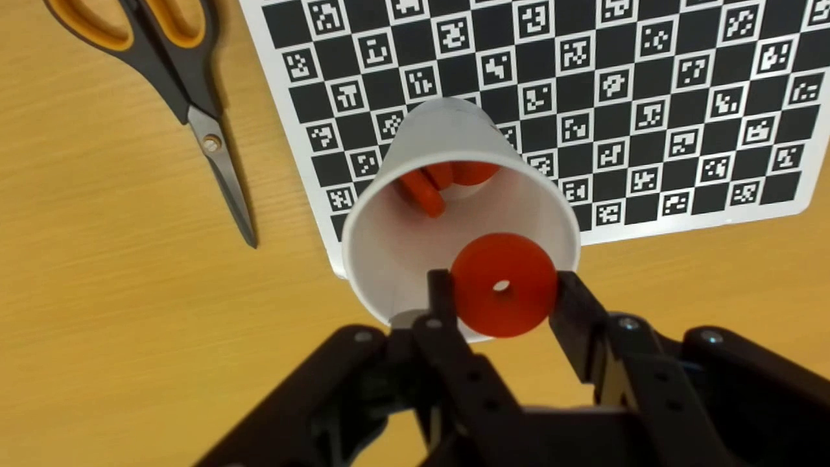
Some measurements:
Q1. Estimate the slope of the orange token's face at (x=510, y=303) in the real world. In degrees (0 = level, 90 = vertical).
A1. 24 degrees

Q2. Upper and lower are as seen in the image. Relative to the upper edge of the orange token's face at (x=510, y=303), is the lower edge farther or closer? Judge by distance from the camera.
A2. farther

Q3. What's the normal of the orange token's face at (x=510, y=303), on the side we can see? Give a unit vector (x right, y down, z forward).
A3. x=-0.05, y=0.21, z=-0.98

